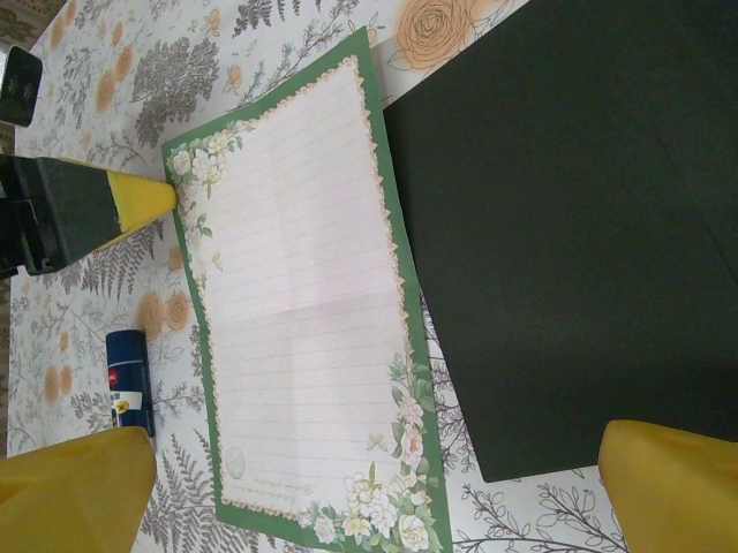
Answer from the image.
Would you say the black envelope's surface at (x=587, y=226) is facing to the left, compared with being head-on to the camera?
yes
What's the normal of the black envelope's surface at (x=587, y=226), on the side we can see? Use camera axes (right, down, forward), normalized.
(-0.61, -0.06, -0.79)
